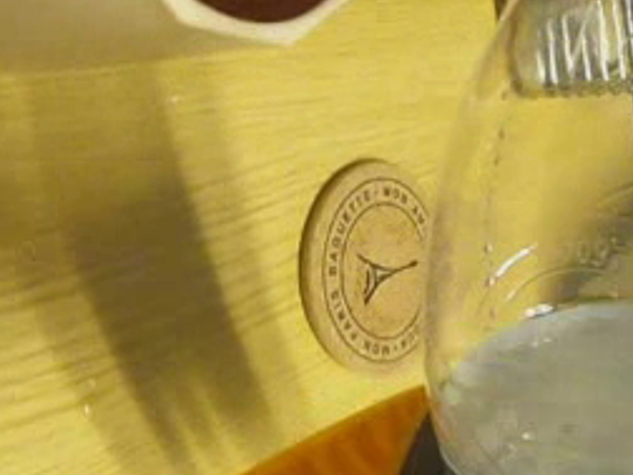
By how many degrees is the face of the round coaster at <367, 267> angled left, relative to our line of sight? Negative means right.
-48

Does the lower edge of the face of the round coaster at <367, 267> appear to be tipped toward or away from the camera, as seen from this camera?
toward the camera

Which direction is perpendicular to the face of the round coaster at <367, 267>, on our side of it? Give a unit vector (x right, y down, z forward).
(0.69, -0.13, -0.71)

